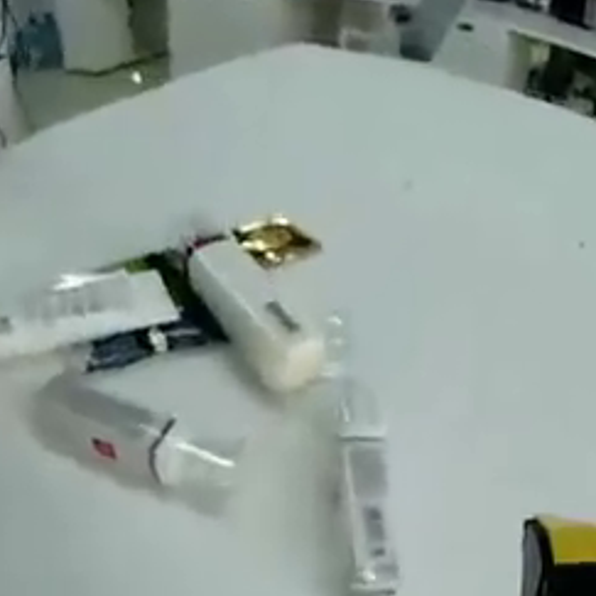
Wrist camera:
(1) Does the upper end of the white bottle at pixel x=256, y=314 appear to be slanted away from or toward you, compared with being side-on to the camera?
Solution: Away from me
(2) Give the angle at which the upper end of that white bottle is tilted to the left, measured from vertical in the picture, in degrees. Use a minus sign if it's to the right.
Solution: 39
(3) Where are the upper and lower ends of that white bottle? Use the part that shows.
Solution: x=200, y=246 and x=311, y=382
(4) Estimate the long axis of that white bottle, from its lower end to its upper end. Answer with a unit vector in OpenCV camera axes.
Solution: x=-0.55, y=-0.60, z=0.58
